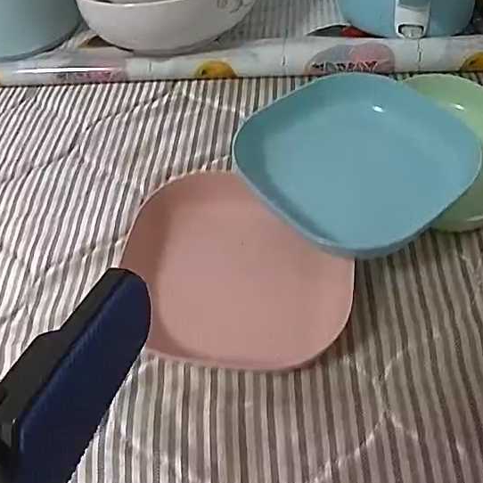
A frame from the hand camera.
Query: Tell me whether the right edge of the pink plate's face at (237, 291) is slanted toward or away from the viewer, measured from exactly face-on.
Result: toward the viewer
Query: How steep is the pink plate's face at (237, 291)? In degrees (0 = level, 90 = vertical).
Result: 2°
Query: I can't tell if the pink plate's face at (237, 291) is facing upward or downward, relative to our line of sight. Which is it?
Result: upward
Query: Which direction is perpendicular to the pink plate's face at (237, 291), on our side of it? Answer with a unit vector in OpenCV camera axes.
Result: [-0.15, -0.59, -0.80]
